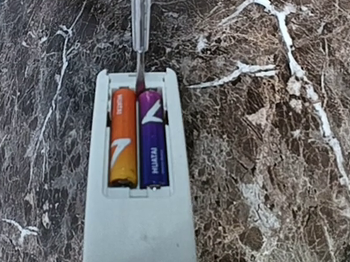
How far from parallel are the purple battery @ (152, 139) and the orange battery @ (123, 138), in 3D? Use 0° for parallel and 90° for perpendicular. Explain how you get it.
Ends: upper (148, 90); lower (155, 188)
Axis, lower to upper (right, down, forward): x=-0.10, y=-0.84, z=0.54
Other ends: upper (123, 88); lower (124, 188)
Other axis, lower to upper: x=-0.10, y=-0.83, z=0.55
Result: 1°.
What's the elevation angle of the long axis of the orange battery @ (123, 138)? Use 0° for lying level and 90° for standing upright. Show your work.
Ends: upper (123, 88); lower (124, 188)
Axis, lower to upper (right, down, forward): x=-0.10, y=-0.83, z=0.55
Up: x=-0.42, y=-0.22, z=-0.88
Result: 15°.
